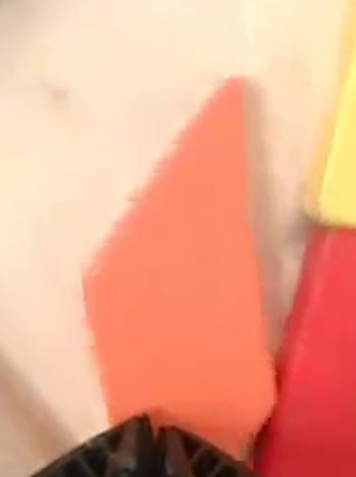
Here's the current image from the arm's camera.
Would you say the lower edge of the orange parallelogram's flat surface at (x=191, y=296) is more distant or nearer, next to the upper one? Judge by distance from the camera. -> more distant
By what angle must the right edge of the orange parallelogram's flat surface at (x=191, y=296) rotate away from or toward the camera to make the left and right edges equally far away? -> turn it toward the camera by 3 degrees
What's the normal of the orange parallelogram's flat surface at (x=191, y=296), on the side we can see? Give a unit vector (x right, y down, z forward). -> [0.03, 0.21, -0.98]
